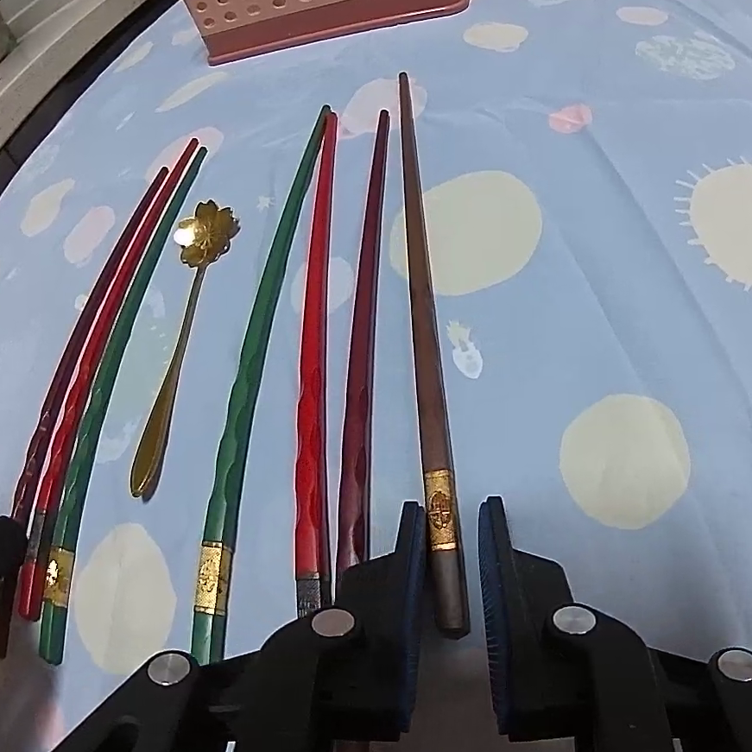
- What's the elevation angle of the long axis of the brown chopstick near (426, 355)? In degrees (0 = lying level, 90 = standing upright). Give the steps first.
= Ends: lower (454, 639); upper (404, 72)
Axis, upper to lower (right, down, forward): (0.03, 0.85, -0.52)
Up: (-0.29, -0.48, -0.83)
Result: 1 degree
